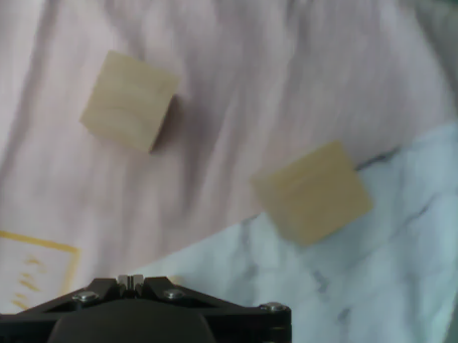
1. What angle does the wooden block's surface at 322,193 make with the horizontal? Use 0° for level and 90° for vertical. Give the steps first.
Normal (right, down, forward): x=0.25, y=-0.05, z=-0.97
Up: x=0.23, y=-0.03, z=-0.97
Result: 2 deg.
